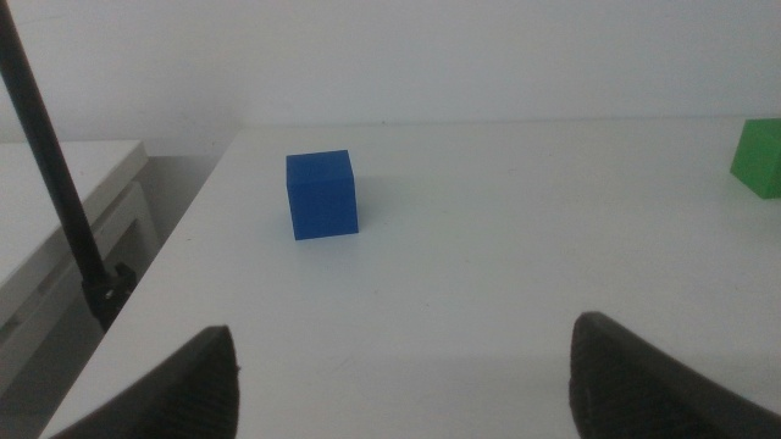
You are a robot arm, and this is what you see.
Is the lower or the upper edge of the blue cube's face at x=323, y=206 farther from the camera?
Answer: lower
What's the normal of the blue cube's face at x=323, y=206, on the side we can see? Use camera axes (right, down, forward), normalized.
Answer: x=0.19, y=0.59, z=-0.78
